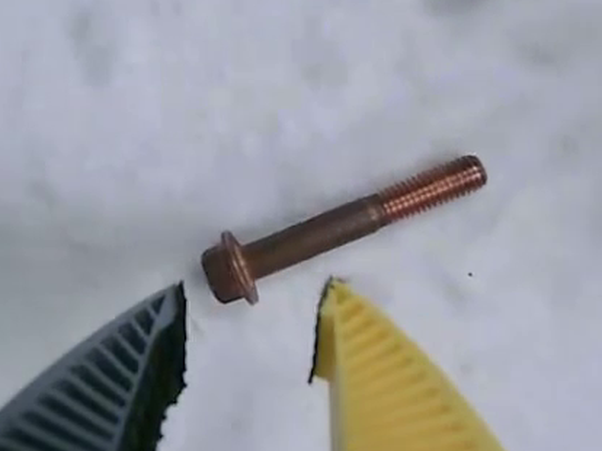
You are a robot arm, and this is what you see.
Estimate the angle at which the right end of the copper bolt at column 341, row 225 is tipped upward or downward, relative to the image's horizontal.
upward by 23 degrees
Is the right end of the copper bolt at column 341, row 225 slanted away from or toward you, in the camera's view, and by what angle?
0 degrees
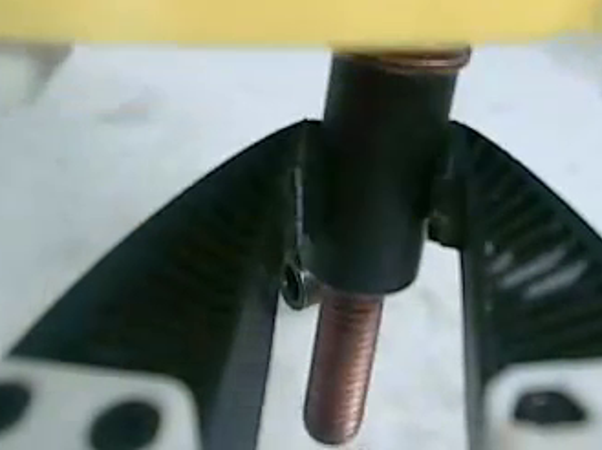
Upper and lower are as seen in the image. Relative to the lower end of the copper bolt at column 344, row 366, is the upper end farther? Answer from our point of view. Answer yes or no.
no
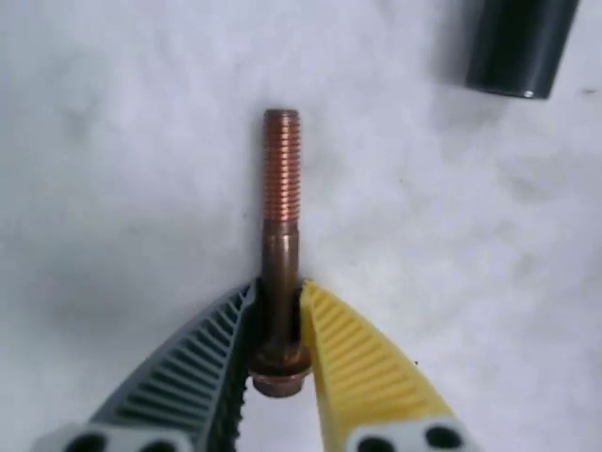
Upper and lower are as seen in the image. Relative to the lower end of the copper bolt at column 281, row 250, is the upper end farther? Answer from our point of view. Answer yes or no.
no
